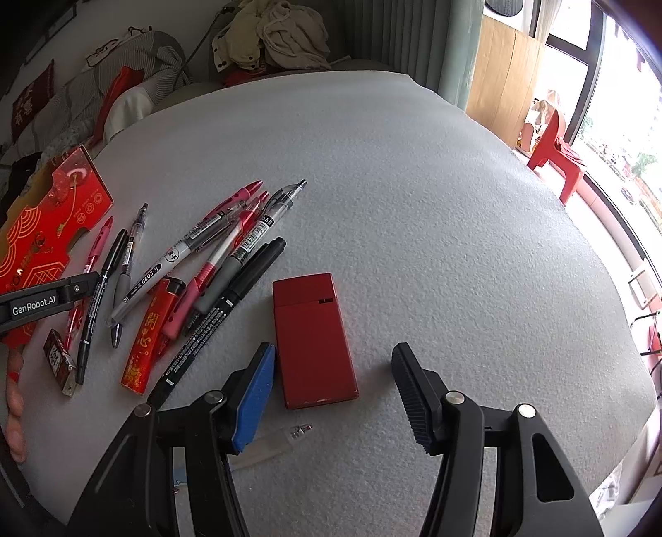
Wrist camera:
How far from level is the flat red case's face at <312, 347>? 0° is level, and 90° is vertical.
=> 3°.
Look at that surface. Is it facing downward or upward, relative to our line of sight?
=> Up.
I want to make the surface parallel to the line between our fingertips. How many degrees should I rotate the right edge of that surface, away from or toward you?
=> Turn it toward me by 2°.
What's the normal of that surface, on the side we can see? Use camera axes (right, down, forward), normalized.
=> (0.03, -0.58, -0.82)
